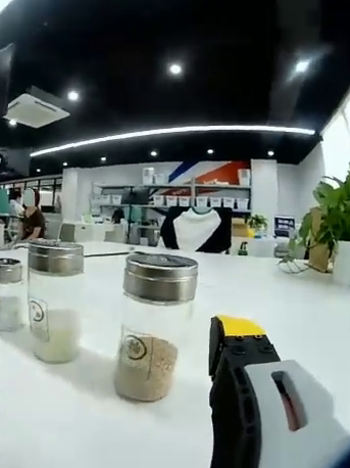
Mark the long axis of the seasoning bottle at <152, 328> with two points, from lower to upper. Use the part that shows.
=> <137, 400> and <162, 254>
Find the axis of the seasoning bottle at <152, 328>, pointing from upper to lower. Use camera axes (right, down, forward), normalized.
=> (-0.08, 1.00, 0.04)
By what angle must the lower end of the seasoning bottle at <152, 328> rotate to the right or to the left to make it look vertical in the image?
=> turn it right by 10 degrees
